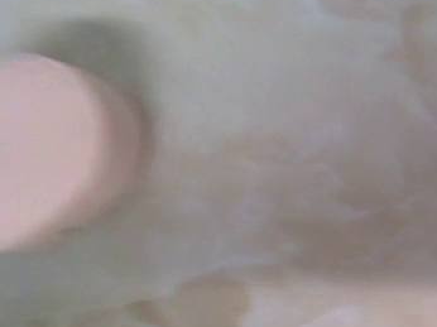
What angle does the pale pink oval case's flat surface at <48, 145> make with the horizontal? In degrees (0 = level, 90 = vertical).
4 degrees
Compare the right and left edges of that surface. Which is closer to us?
The right edge
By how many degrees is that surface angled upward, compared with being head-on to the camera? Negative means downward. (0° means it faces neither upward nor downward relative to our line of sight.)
1
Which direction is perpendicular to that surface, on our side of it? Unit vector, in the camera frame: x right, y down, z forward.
[-0.42, -0.01, -0.91]
